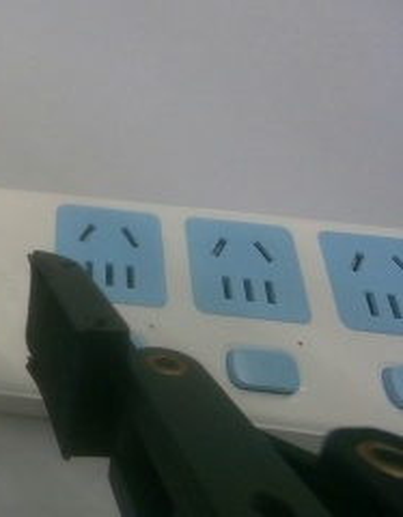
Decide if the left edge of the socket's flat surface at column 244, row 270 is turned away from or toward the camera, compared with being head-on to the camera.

toward the camera

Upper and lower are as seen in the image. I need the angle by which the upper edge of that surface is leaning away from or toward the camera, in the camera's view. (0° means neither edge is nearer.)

30° away from the camera

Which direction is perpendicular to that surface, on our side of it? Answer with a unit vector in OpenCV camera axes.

x=0.40, y=-0.47, z=-0.79

